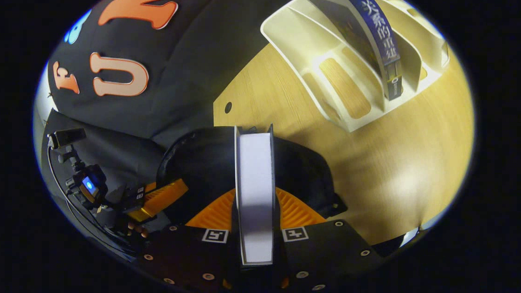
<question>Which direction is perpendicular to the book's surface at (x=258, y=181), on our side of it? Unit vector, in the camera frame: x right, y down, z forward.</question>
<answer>x=-0.02, y=-0.23, z=-0.97</answer>
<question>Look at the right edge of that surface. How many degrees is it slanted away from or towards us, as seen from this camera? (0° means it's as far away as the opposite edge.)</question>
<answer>towards by 2 deg</answer>
